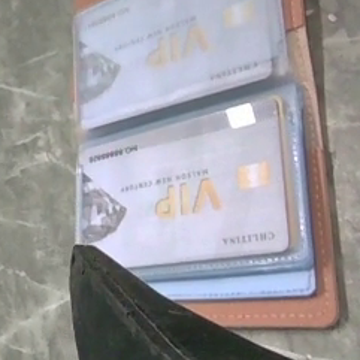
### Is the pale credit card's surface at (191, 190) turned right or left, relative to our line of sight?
Left

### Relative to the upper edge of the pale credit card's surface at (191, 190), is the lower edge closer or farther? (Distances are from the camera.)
Closer

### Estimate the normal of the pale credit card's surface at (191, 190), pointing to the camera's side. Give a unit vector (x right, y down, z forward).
[-0.53, -0.22, -0.82]

